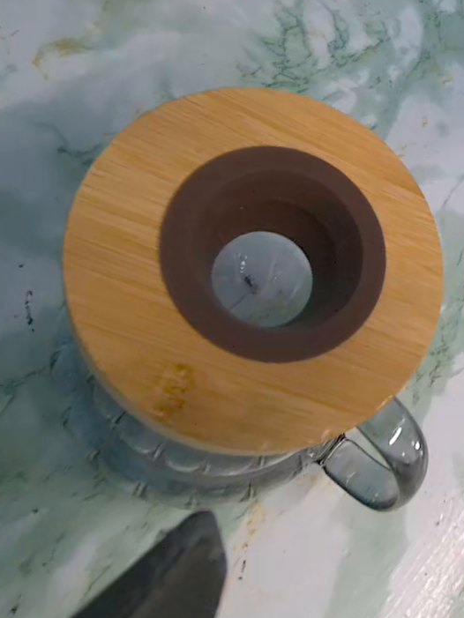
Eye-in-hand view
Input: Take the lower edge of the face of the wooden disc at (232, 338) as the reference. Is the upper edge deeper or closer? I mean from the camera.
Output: deeper
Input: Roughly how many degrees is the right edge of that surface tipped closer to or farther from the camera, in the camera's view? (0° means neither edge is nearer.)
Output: farther by 9°
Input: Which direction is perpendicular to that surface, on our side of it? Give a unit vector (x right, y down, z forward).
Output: [0.15, -0.27, -0.95]
